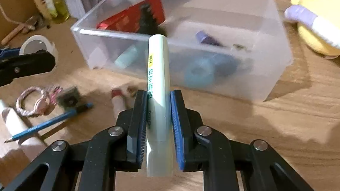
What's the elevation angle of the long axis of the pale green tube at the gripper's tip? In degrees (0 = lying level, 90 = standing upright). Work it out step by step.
Ends: upper x=158, y=34; lower x=161, y=176
Axis, lower to upper (right, down, forward): [-0.05, -0.92, 0.40]
Up: [-0.06, -0.56, -0.82]
Result: 11 degrees

